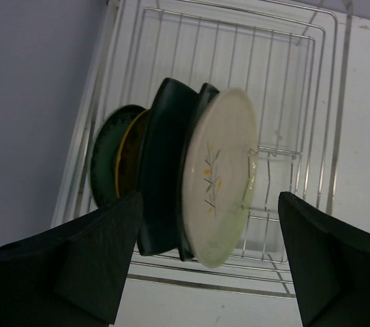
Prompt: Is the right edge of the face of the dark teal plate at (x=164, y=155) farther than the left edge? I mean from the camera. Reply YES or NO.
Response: YES

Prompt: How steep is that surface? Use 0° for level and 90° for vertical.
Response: 41 degrees

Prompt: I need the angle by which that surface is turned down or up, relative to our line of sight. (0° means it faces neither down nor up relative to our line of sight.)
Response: down by 2 degrees

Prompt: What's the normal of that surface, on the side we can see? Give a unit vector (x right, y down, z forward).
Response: x=0.60, y=0.05, z=-0.80

